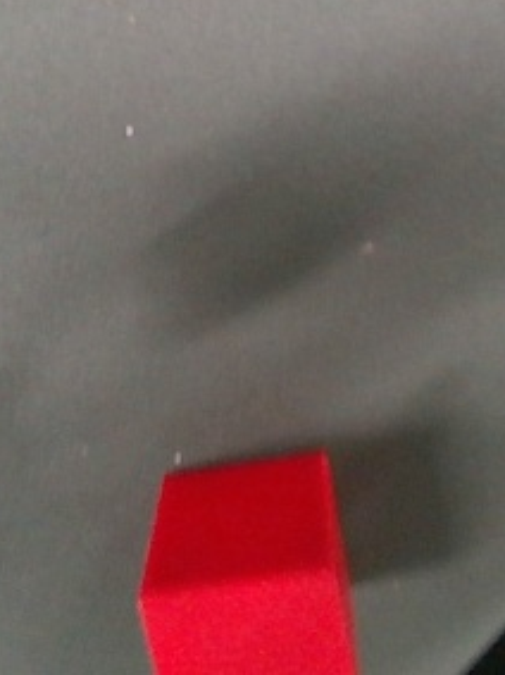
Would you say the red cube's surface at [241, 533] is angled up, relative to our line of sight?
yes
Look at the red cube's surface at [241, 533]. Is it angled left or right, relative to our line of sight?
left
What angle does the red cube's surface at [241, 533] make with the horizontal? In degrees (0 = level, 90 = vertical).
86 degrees
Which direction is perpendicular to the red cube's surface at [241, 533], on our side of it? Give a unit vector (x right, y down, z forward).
x=-0.19, y=-0.91, z=-0.37
